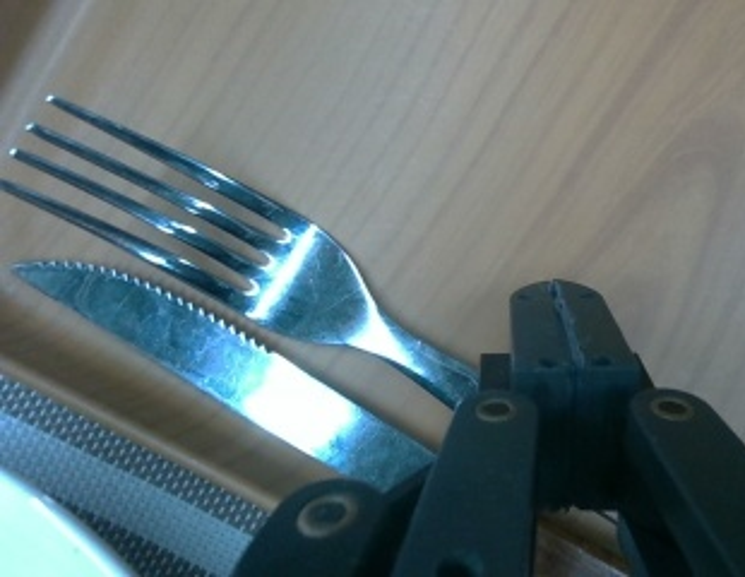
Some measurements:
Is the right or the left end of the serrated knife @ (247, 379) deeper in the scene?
The left end
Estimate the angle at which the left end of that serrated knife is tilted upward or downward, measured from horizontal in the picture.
31 degrees upward
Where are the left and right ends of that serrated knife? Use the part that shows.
(32, 250) and (418, 483)
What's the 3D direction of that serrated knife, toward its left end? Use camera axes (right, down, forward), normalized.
(-0.83, -0.52, 0.19)
